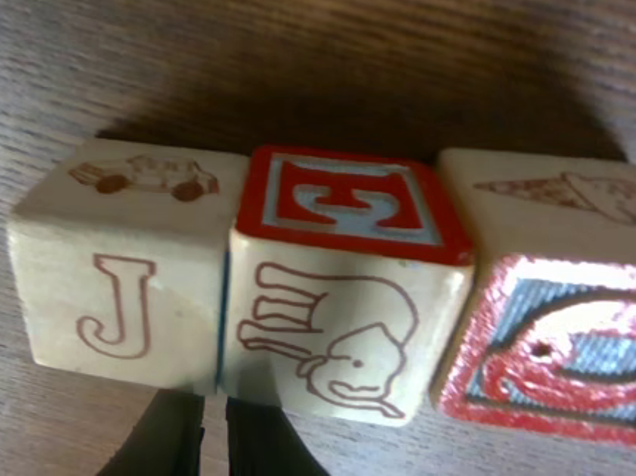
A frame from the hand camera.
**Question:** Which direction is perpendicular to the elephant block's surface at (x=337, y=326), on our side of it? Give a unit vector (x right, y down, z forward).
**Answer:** [0.01, 0.56, -0.83]

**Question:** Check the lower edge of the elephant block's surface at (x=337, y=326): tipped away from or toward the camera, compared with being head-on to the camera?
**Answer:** away

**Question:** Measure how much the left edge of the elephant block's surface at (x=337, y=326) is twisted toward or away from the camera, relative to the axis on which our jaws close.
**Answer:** 9° away

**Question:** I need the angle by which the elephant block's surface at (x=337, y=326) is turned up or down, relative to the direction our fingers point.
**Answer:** 7° down

